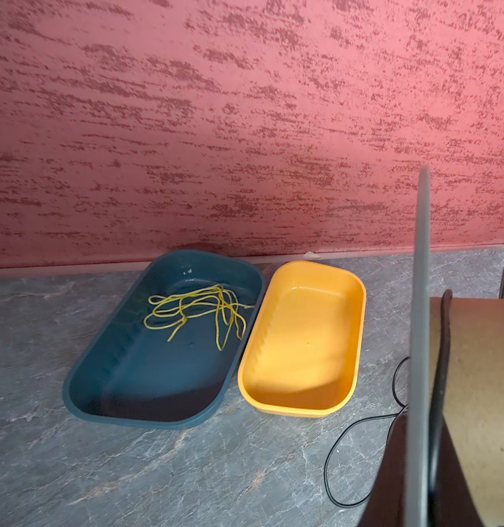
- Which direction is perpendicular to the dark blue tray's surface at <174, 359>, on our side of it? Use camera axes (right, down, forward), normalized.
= [-0.08, -0.59, -0.80]
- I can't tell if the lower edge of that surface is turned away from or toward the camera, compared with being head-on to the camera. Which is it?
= Toward the camera.
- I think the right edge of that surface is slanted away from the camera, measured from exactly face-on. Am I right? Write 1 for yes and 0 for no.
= 0
